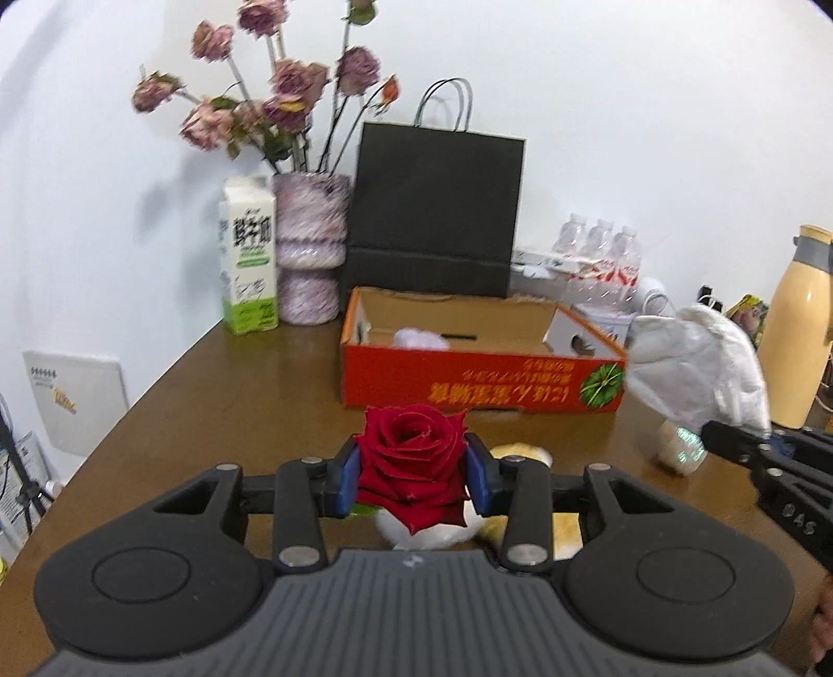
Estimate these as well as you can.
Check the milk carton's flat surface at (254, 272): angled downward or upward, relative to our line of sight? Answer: Down
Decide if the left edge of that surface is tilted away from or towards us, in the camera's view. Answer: Towards
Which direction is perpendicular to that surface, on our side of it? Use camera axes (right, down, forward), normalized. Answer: [0.66, 0.31, -0.69]
